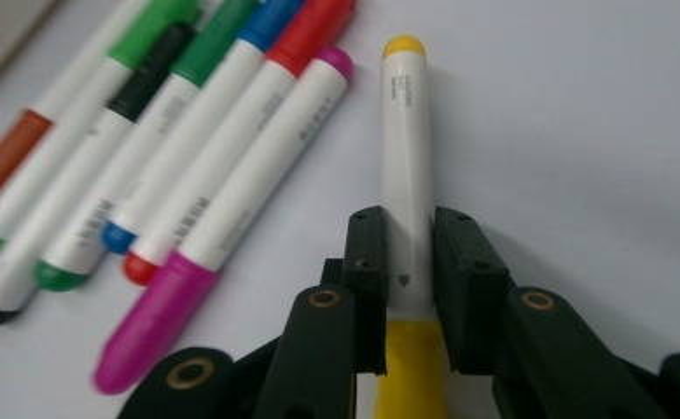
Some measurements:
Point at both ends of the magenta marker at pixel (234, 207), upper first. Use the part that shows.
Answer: (341, 51) and (108, 394)
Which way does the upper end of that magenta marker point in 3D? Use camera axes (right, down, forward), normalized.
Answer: x=0.52, y=-0.84, z=0.15
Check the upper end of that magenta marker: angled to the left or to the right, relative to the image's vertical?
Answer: right
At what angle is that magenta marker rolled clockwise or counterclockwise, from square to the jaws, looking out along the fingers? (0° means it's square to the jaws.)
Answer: CW by 34°
